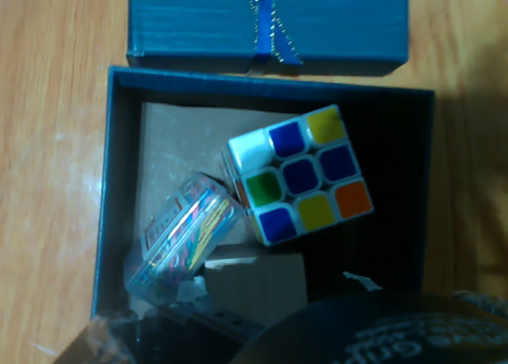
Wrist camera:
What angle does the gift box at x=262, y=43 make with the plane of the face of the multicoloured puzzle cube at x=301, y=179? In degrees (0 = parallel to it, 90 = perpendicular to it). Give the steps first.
Ends: left x=127, y=41; right x=410, y=45
Axis, right to left (right, down, forward): (-0.99, -0.02, -0.13)
Other normal: (0.13, -0.03, -0.99)
Result: 0 deg
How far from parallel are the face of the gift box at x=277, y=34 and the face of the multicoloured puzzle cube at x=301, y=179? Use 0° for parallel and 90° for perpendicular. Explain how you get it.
Normal (right, down, forward): (0.15, -0.01, -0.99)
Other normal: (0.13, -0.03, -0.99)
Result: 1 deg
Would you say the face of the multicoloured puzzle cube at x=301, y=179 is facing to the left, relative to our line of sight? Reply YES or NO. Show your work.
Normal (right, down, forward): (0.13, -0.03, -0.99)
Result: NO
